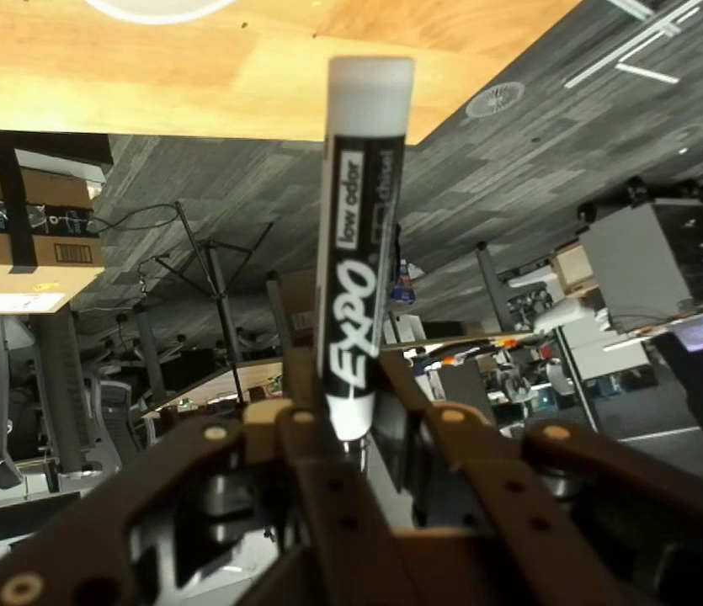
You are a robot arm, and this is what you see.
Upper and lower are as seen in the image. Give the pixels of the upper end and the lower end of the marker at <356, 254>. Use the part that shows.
<370, 57> and <342, 440>

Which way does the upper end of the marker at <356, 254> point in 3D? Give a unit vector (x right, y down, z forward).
[0.07, -0.93, -0.36]

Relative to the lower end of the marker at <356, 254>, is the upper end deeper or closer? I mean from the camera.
closer

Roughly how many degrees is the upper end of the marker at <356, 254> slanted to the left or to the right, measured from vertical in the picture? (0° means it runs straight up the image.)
right by 4°

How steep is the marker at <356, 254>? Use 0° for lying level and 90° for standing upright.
53°

